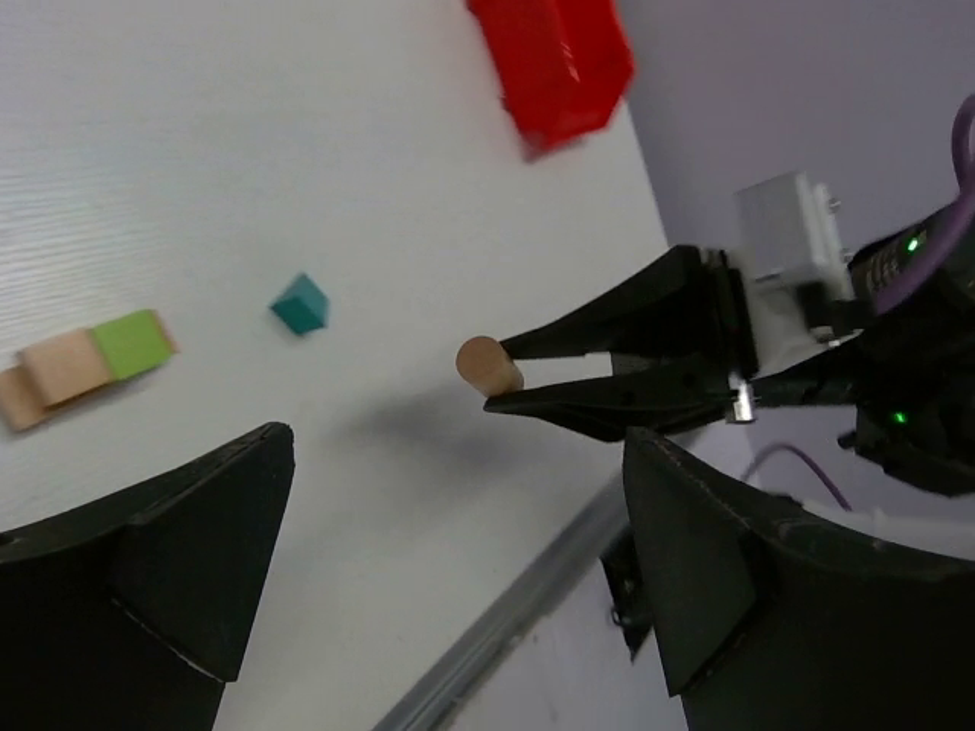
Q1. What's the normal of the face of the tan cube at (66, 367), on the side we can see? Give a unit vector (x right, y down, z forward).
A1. (0.72, -0.09, -0.69)

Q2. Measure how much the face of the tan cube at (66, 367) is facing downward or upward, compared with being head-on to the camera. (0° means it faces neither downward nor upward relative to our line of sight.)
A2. upward by 5 degrees

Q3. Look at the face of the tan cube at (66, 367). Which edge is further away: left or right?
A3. the right edge

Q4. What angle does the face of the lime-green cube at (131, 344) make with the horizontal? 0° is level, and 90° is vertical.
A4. 2 degrees

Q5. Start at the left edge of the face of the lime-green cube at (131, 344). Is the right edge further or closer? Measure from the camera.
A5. further

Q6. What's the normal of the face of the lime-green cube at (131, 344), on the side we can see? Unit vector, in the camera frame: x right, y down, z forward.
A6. (0.74, -0.09, -0.67)

